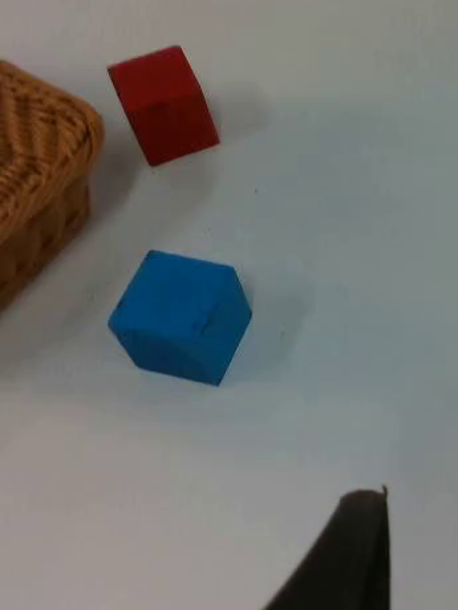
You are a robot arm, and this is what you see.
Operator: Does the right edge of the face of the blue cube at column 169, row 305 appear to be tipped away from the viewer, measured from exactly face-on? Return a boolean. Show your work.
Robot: Normal (right, down, forward): (-0.23, -0.55, -0.80)
Result: false
